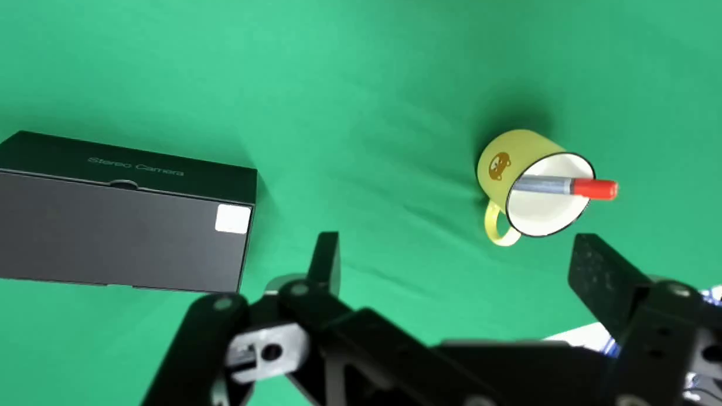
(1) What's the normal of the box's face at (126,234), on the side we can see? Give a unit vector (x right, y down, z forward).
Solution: x=0.18, y=0.47, z=-0.86
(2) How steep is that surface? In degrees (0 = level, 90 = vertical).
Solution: 1°.
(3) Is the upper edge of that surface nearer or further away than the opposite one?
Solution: Nearer.
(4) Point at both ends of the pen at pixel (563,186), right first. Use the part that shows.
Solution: (617,191) and (513,181)
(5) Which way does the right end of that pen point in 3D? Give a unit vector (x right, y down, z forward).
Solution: x=0.80, y=0.12, z=-0.59
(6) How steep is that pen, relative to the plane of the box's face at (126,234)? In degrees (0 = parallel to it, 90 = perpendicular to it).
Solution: 45°.
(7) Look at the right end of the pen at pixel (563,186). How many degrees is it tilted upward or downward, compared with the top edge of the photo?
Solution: Down by 5°.
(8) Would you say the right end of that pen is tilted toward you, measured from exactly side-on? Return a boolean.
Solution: True
